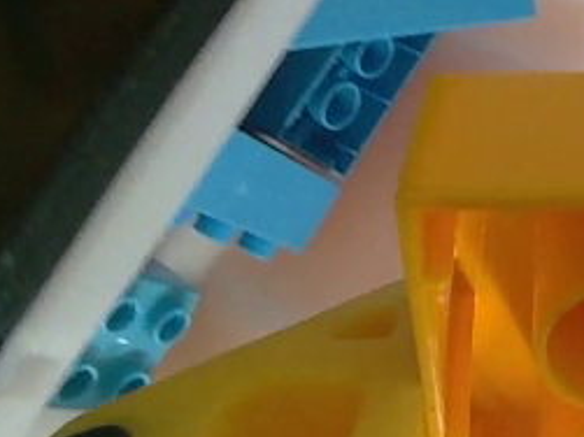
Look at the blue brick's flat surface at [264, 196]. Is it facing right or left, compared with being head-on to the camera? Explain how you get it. Normal (right, down, forward): x=0.63, y=0.43, z=-0.64
Result: Right
